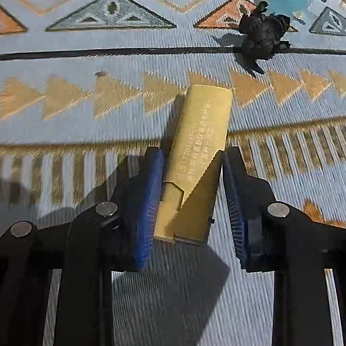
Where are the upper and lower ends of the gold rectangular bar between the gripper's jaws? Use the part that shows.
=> (206,84) and (182,244)
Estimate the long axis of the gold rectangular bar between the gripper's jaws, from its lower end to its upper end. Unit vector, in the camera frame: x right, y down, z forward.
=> [0.17, -0.95, 0.27]
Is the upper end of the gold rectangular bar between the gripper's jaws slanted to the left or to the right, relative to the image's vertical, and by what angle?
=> to the right by 8°
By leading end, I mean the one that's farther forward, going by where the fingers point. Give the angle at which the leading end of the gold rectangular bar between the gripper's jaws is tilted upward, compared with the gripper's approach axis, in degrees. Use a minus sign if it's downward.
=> 40
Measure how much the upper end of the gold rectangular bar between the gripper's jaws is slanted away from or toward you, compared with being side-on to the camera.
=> away from me by 20°
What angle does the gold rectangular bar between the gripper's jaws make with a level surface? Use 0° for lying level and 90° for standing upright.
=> 3°
